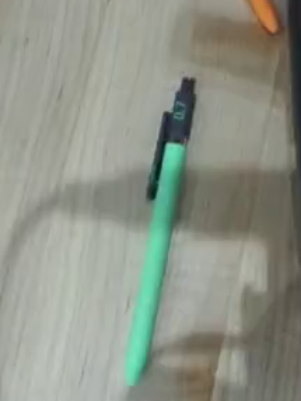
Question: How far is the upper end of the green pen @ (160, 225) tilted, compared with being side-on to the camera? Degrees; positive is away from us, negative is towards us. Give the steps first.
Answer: Ends: upper (183, 77); lower (134, 385)
Axis, lower to upper (right, down, forward): (0.15, -0.99, 0.04)
Result: 0

